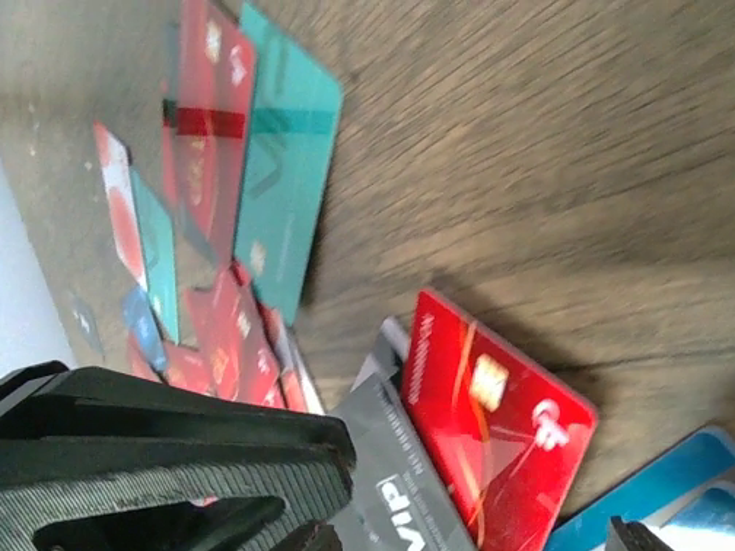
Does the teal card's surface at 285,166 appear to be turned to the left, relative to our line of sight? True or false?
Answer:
true
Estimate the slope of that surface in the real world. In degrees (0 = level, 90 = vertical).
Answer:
2°
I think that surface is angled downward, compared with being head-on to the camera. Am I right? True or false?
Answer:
true
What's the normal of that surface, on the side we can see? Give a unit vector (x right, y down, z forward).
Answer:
(-0.80, 0.19, -0.57)
